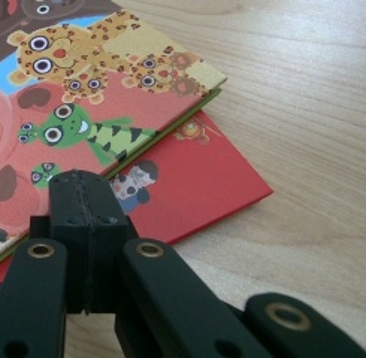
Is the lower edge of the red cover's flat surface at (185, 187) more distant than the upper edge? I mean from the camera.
No
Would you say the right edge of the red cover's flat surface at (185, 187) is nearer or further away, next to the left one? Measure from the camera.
Further away
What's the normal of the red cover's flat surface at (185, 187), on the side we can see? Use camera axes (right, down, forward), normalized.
x=0.20, y=-0.41, z=-0.89
